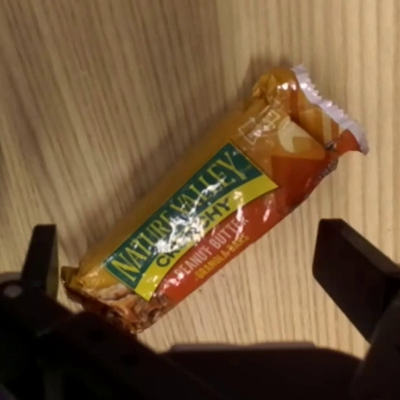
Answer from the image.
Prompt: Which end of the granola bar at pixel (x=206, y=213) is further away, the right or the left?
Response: the left end

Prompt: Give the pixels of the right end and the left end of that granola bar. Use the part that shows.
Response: (x=335, y=97) and (x=88, y=320)

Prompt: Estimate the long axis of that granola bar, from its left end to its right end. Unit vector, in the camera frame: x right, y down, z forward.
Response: [0.72, -0.68, -0.15]

